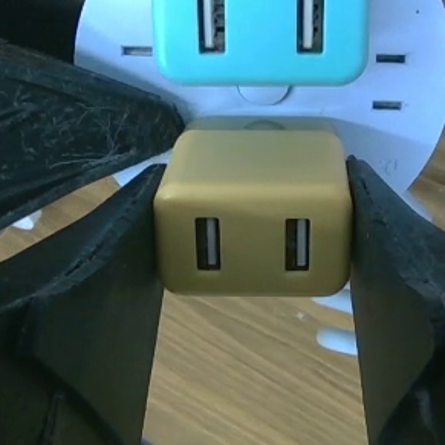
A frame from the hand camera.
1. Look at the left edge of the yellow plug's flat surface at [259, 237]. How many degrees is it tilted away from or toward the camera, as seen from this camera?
2° away
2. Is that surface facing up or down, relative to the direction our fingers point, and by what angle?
32° up
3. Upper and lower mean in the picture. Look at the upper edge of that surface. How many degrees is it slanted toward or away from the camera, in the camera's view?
31° toward
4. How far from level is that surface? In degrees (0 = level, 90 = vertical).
23°
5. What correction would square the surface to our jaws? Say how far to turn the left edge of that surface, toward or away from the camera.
0°
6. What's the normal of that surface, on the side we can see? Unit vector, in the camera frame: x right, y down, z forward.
[-0.09, 0.49, -0.87]
